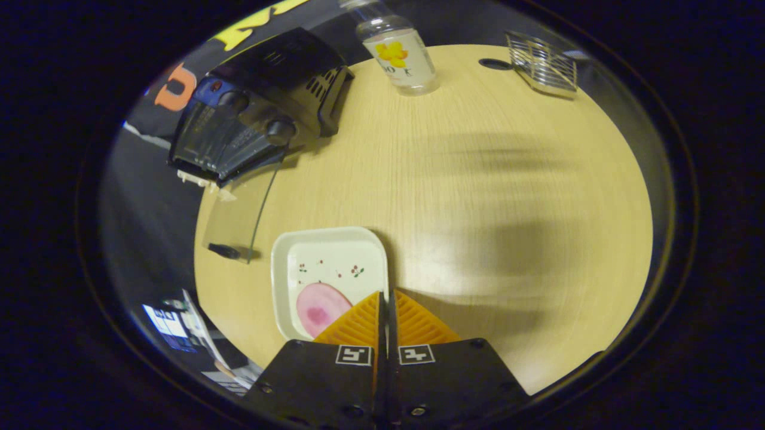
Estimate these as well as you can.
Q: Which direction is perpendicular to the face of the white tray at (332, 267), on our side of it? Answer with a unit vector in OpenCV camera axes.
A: [-0.35, -0.23, -0.91]
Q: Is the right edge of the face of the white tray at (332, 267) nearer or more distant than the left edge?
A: Nearer.
